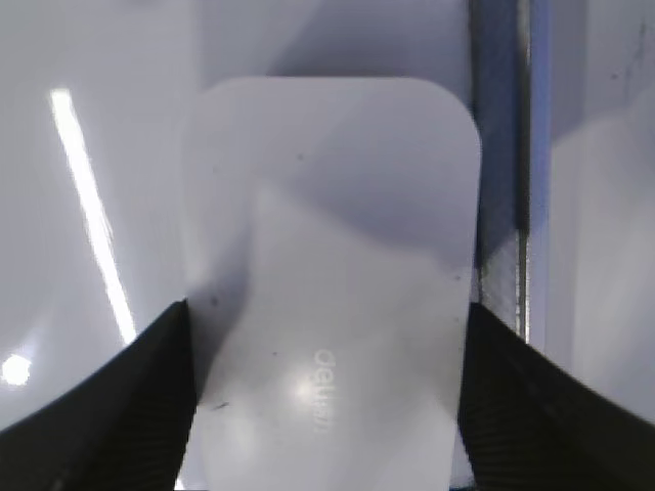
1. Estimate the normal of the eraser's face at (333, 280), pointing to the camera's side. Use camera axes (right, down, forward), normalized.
x=-0.04, y=0.29, z=-0.96
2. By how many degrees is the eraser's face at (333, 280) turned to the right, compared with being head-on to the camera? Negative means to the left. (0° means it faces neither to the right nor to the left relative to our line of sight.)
-2
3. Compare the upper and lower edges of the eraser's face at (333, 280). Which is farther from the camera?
the lower edge
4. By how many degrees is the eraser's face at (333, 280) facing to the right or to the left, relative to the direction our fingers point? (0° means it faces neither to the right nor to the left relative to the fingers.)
4° to the left
